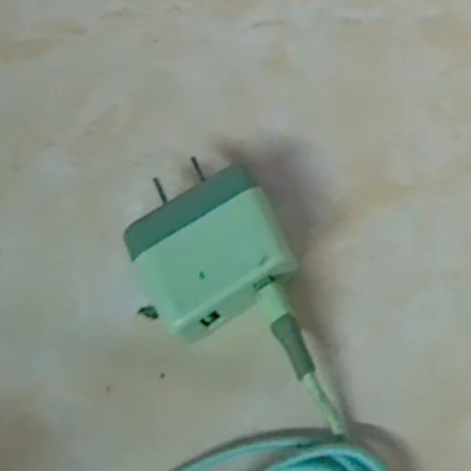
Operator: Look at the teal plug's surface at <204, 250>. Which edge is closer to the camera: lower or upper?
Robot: Lower.
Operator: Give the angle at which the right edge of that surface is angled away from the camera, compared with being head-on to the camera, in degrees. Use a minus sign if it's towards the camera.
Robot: -16
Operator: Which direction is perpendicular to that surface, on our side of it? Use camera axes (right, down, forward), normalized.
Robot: (-0.26, -0.26, -0.93)
